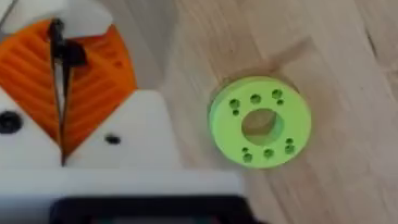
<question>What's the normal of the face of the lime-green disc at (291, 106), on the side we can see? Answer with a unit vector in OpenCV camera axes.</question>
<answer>x=0.20, y=0.39, z=-0.90</answer>
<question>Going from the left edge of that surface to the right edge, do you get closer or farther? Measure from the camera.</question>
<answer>Farther.</answer>
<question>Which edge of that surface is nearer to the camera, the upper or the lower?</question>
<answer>The upper edge.</answer>
